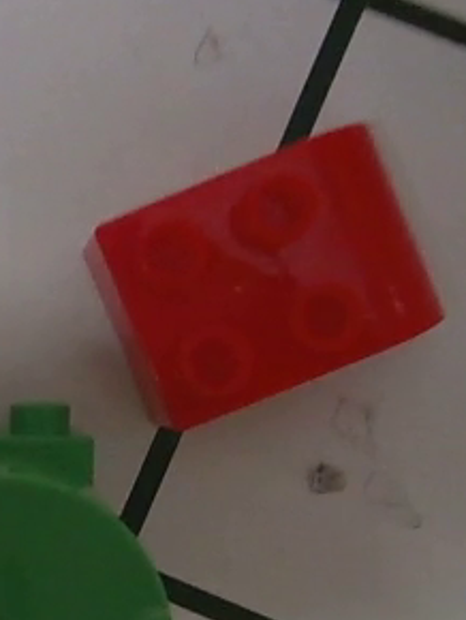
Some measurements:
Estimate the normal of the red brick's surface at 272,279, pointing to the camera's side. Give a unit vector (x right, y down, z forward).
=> [0.29, -0.15, -0.94]
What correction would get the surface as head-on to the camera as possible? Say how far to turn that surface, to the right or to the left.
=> Turn it to the left by 20 degrees.
